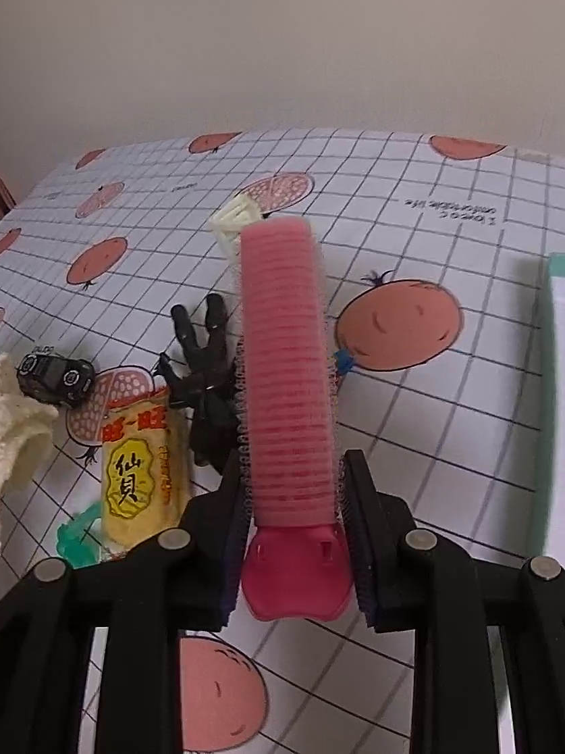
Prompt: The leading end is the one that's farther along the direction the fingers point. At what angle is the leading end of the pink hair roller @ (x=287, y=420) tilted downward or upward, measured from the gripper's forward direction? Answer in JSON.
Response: {"direction": "up", "degrees": 65}

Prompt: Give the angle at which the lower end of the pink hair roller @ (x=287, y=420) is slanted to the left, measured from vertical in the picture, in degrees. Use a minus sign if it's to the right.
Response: -3

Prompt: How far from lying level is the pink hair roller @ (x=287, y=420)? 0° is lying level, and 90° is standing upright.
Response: 26°.

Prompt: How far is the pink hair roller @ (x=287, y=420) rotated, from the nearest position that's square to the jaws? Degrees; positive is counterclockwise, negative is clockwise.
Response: 4

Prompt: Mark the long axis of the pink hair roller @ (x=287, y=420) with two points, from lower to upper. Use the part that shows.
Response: (x=299, y=622) and (x=277, y=216)

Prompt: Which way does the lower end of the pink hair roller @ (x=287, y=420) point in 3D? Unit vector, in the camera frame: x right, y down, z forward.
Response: [0.05, 0.99, -0.12]

